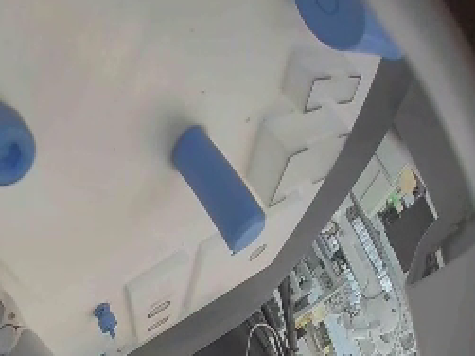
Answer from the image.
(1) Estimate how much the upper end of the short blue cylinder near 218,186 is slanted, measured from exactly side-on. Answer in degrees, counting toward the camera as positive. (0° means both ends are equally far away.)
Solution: -23
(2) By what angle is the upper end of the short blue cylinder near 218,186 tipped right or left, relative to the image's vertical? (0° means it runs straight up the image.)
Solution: Left by 37°.
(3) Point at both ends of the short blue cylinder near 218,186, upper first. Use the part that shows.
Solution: 178,137 and 255,239
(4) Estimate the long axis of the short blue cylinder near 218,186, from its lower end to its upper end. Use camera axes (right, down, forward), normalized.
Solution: (-0.65, -0.67, 0.36)
